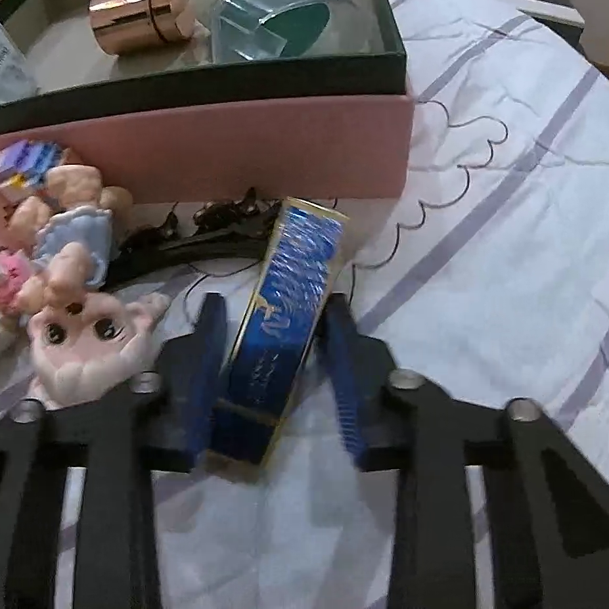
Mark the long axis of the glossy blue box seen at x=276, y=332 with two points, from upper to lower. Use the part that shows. x=316, y=204 and x=233, y=458
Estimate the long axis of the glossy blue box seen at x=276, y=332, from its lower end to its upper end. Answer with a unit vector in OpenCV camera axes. x=0.29, y=-0.95, z=0.09
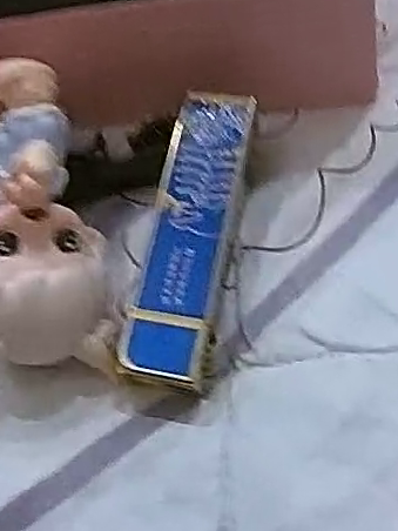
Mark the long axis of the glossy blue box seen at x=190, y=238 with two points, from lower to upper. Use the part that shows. x=156, y=384 and x=226, y=92
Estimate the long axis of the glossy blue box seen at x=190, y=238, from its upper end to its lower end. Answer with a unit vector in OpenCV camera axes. x=-0.21, y=0.92, z=-0.34
